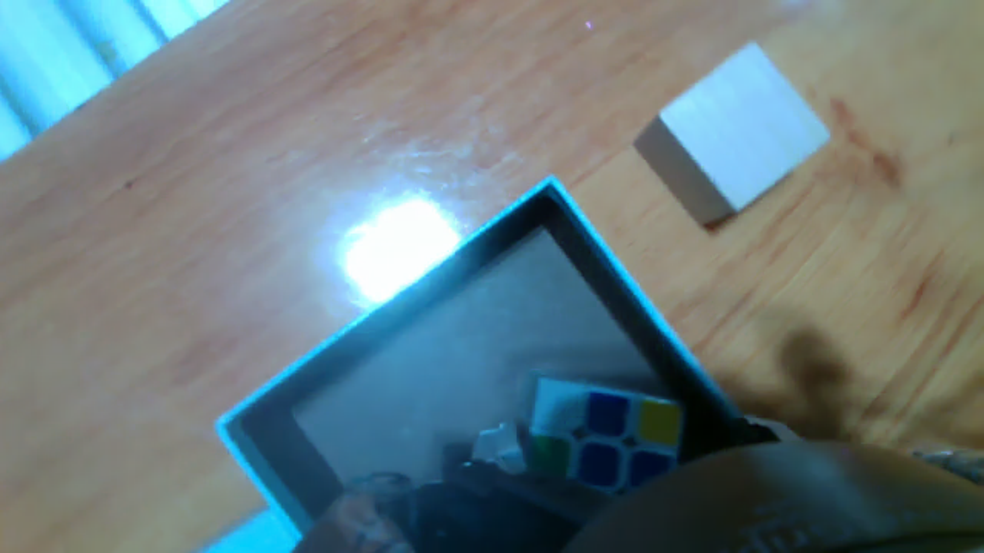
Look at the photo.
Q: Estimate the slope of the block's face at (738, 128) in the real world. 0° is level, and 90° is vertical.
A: 1 degree
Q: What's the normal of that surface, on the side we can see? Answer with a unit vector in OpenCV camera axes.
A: x=0.01, y=-0.06, z=-1.00
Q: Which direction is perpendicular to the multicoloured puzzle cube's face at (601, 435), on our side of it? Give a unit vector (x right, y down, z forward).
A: x=0.06, y=-0.04, z=-1.00
